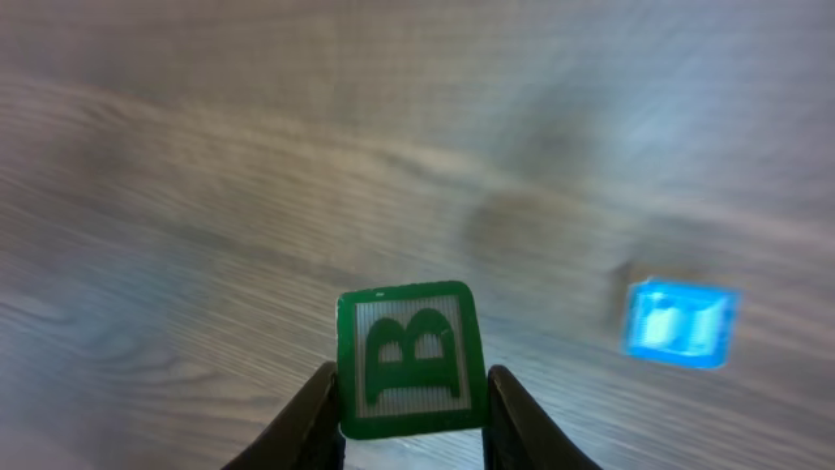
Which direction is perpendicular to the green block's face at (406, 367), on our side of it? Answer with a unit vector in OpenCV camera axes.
[-0.02, -0.30, -0.95]

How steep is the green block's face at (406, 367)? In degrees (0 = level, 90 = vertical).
32°

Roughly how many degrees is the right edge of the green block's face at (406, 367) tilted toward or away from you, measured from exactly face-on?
Toward by 3°

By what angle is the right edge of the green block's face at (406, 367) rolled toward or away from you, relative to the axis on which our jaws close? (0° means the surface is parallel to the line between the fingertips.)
Toward by 1°

